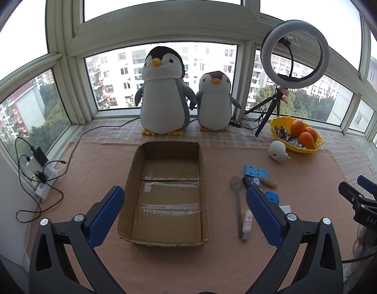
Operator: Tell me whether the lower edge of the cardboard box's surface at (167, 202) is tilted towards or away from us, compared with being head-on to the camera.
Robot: Towards.
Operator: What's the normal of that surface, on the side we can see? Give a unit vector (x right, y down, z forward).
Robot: [0.02, -0.72, -0.70]
